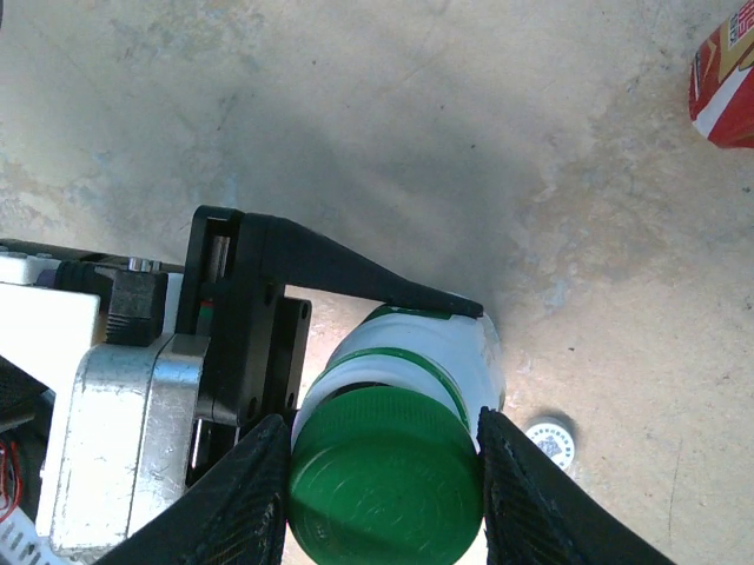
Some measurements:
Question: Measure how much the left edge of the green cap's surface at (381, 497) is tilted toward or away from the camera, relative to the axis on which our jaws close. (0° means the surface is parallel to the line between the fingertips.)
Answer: 0 degrees.

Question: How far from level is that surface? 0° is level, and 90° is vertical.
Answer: 15 degrees.

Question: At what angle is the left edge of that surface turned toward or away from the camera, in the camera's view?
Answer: 1 degree away from the camera.

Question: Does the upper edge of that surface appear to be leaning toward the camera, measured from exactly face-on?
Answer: Yes.

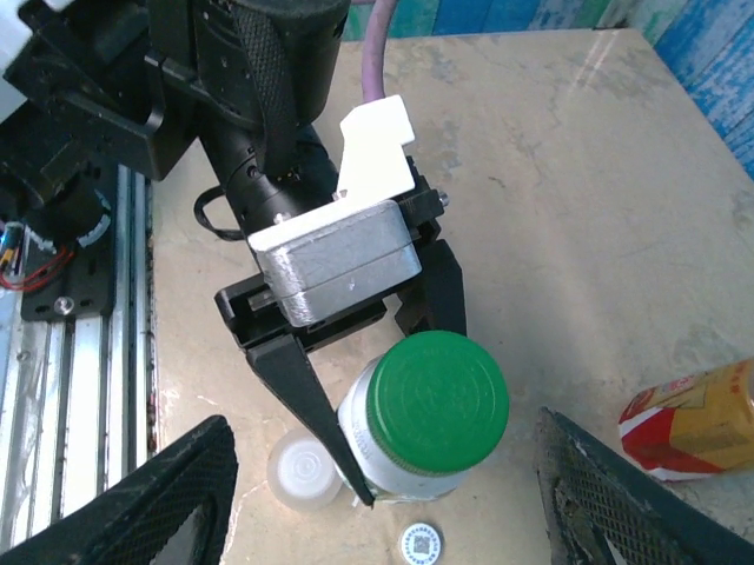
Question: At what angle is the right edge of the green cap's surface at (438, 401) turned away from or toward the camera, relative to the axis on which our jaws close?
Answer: 8 degrees away from the camera.

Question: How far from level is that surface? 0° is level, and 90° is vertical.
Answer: 9 degrees.

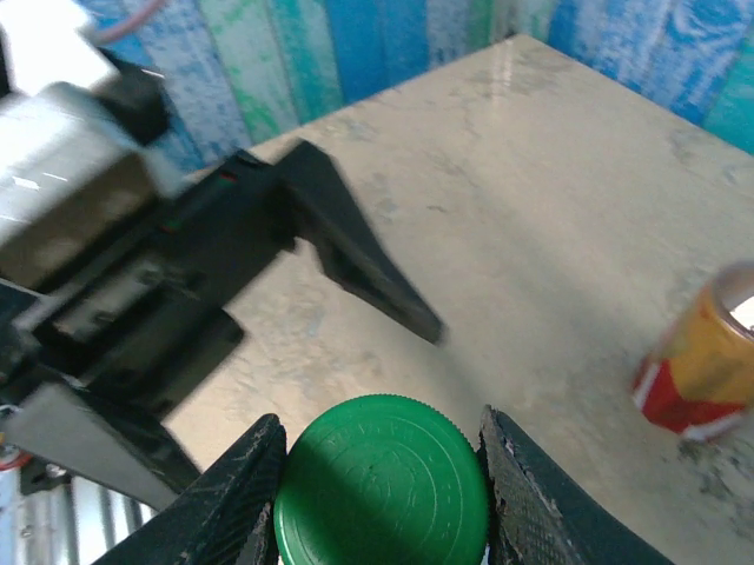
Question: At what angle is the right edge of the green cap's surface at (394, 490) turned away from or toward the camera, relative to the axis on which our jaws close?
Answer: 2 degrees toward the camera.

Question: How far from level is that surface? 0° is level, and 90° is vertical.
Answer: 8 degrees.

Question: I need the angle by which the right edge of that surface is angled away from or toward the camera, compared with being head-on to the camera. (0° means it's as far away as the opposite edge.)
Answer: 1 degree toward the camera.

